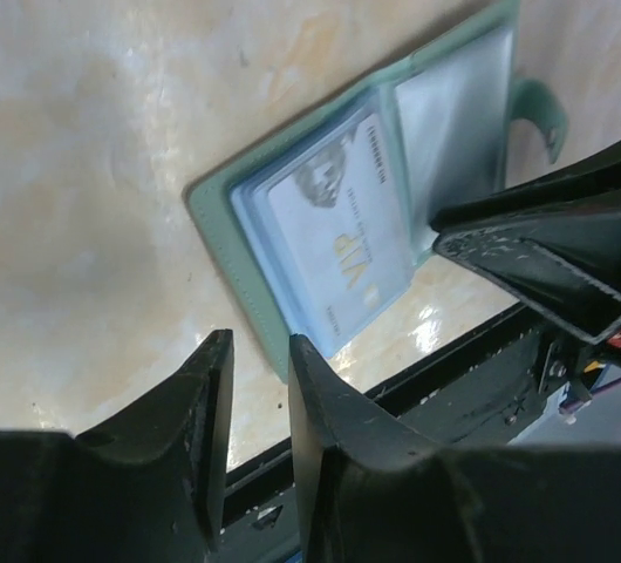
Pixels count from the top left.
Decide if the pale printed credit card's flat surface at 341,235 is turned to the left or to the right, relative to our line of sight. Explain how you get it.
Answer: Normal (right, down, forward): x=0.61, y=0.40, z=-0.68
Result: Right.
